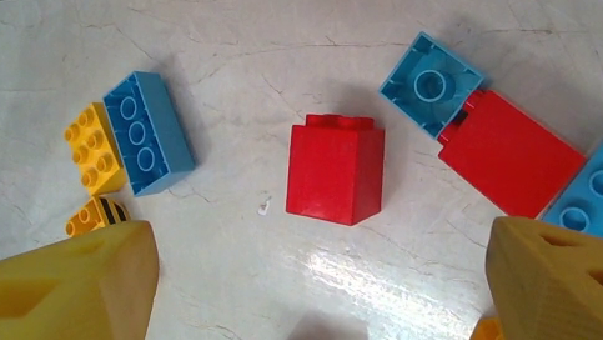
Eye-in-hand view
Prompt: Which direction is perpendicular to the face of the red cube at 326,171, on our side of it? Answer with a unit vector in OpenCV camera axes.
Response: x=-0.51, y=0.09, z=-0.86

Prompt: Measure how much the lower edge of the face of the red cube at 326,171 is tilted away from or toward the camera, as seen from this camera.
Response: away from the camera by 6 deg

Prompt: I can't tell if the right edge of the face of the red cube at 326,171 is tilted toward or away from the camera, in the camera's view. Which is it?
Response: toward the camera

